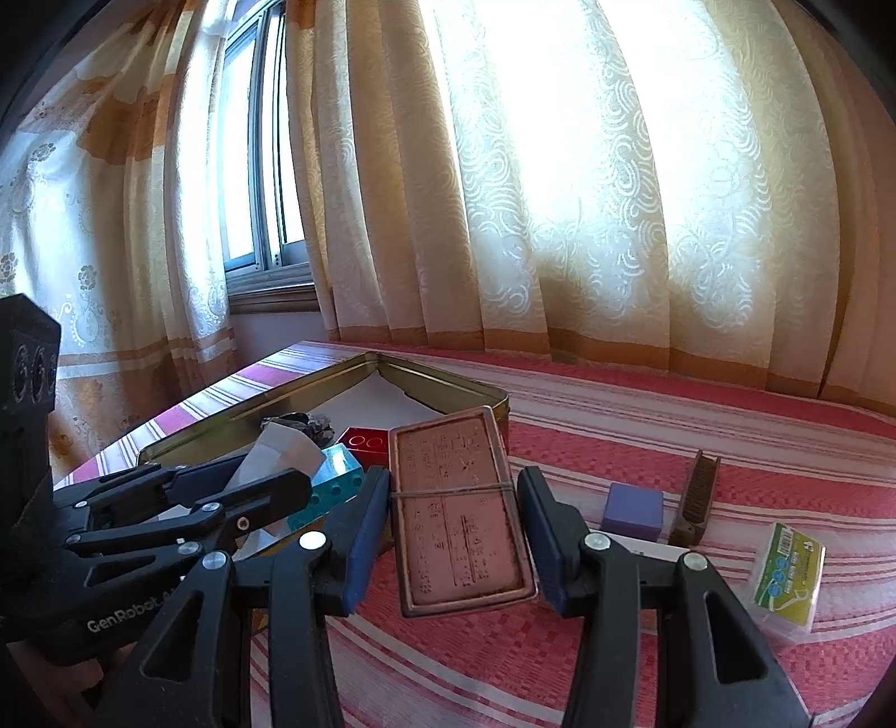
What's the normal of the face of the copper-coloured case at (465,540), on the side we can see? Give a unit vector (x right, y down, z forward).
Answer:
x=-0.20, y=-0.67, z=-0.71
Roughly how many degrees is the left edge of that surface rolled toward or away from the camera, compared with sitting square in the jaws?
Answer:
away from the camera by 11 deg
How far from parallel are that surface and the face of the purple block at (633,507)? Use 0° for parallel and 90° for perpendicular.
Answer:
25 deg
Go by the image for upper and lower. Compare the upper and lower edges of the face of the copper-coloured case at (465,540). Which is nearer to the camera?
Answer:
the lower edge
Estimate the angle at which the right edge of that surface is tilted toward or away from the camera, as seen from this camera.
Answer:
toward the camera by 9 deg
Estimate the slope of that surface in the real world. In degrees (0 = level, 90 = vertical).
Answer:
26 deg
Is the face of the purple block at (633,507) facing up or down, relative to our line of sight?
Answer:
up
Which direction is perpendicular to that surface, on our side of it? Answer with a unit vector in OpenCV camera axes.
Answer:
x=-0.09, y=-0.93, z=-0.37
